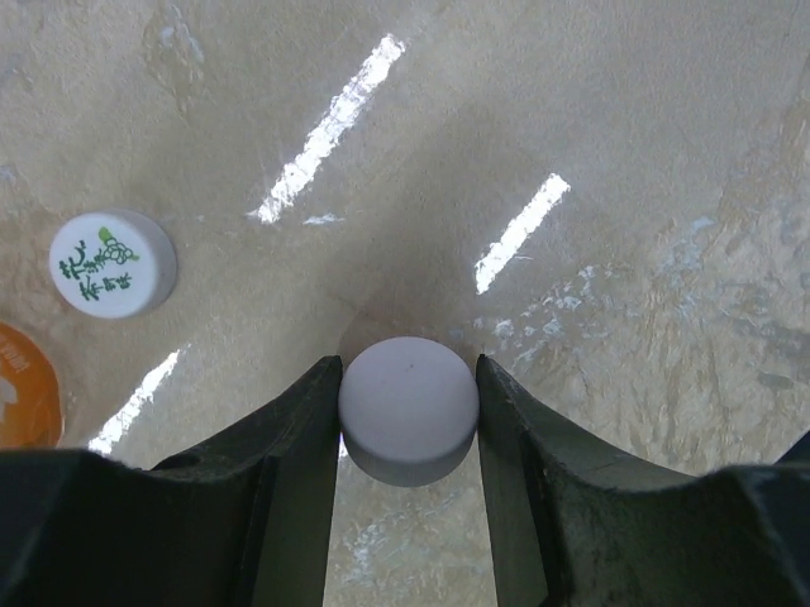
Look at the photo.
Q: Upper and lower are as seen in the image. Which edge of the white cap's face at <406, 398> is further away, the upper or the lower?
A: The upper edge
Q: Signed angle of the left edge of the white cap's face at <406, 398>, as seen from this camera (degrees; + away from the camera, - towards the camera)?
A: -1
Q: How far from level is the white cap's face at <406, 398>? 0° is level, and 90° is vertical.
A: 49 deg
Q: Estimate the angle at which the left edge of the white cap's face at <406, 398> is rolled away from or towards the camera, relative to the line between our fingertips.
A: Towards the camera by 2 deg
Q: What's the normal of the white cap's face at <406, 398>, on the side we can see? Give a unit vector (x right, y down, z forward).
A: x=0.01, y=-0.59, z=-0.81
